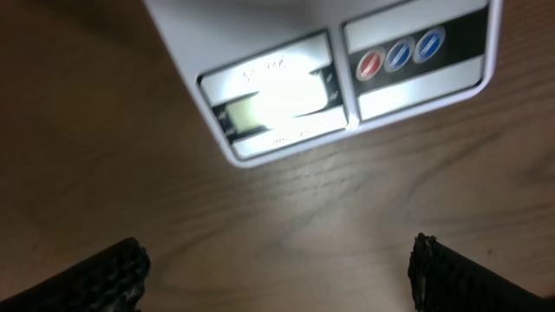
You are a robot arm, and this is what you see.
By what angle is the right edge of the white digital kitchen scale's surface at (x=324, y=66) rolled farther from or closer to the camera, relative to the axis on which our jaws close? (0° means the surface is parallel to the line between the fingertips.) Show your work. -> Normal (right, down, forward): x=0.05, y=0.56, z=-0.83
Line between the fingertips: x=1.00, y=0.01, z=-0.01
Result: Farther from the camera by 4 degrees
